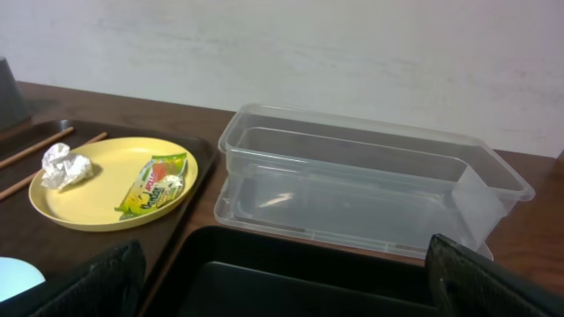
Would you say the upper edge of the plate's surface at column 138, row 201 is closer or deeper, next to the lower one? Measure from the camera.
deeper
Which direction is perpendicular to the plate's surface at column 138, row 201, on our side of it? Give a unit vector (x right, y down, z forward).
[0.05, -0.82, -0.57]
